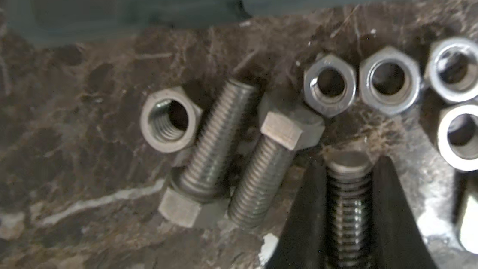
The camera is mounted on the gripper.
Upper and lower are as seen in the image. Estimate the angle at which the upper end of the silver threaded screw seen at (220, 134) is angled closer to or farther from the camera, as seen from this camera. 22° closer
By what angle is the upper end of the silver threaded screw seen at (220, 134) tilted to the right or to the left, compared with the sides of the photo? 23° right
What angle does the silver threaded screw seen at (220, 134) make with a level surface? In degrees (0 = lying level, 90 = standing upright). 6°
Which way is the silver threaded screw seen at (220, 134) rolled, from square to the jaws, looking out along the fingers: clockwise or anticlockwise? clockwise
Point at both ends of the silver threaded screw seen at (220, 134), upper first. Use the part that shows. (242, 81) and (194, 196)
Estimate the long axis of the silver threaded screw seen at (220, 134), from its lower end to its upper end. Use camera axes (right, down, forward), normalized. (0.35, -0.87, -0.35)
